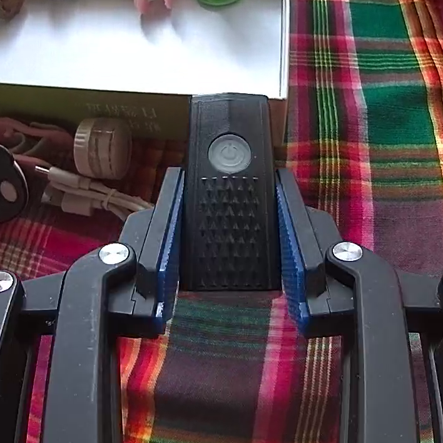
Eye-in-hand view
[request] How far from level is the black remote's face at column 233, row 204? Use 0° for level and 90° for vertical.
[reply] 6°
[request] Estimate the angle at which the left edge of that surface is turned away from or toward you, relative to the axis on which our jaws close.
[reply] away by 3°
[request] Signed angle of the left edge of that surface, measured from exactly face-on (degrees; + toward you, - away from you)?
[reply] -2
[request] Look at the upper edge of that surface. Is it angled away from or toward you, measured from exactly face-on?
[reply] away
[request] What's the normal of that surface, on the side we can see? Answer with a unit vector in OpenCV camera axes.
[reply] [-0.05, -0.25, -0.97]
